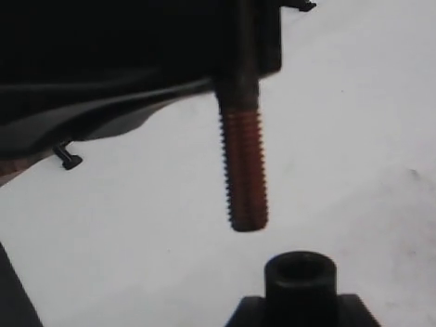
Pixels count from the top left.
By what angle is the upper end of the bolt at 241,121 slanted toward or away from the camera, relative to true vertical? Away from the camera by 27 deg.
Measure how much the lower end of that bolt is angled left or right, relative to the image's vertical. Right by 2 deg.
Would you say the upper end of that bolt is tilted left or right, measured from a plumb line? Right.
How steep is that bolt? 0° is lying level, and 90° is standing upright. 56 deg.
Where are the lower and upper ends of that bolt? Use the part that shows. 244,231 and 238,0
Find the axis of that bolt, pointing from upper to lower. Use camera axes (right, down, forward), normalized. x=0.03, y=0.99, z=0.17
